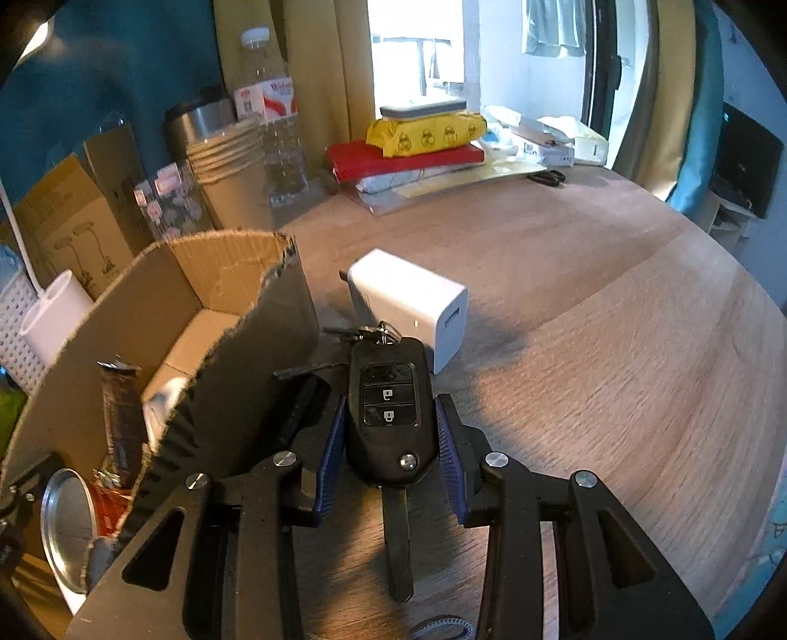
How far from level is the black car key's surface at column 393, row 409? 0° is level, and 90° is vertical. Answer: 6°
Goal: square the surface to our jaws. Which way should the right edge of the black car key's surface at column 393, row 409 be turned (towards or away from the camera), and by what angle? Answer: turn it 4° away from the camera
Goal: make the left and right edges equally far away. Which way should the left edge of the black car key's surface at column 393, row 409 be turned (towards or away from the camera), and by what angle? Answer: turn it 4° towards the camera
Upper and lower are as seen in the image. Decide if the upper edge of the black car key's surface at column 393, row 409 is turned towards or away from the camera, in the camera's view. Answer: away
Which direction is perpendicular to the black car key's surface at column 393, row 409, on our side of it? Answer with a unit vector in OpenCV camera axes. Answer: (-0.06, -0.60, -0.80)
